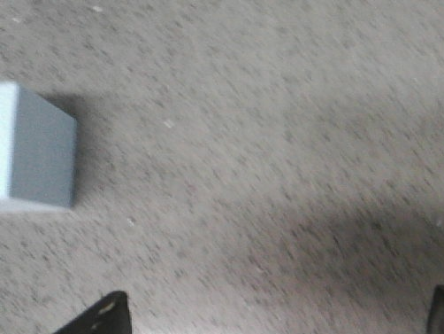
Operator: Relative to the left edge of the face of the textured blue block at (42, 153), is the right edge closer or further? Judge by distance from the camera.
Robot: further
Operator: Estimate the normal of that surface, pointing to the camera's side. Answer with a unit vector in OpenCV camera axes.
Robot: [0.98, -0.02, -0.18]
